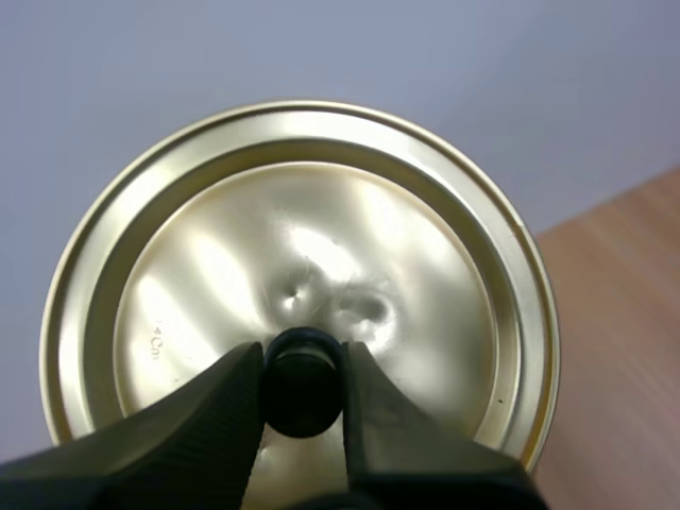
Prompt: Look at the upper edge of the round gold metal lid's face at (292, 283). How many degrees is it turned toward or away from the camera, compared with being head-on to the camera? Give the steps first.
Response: Normal (right, down, forward): x=0.01, y=-0.06, z=-1.00
Result: 0 degrees

